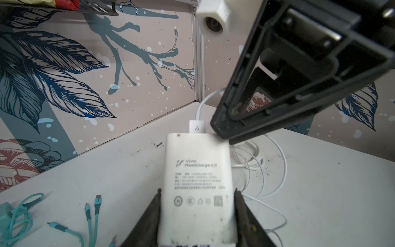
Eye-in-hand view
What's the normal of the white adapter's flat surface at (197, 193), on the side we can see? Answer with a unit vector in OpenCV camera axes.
(0.04, -0.39, -0.92)
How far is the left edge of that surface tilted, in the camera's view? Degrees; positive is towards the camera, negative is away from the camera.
3
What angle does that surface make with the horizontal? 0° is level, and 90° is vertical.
38°.
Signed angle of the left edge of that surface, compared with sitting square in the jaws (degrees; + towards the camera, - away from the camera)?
2
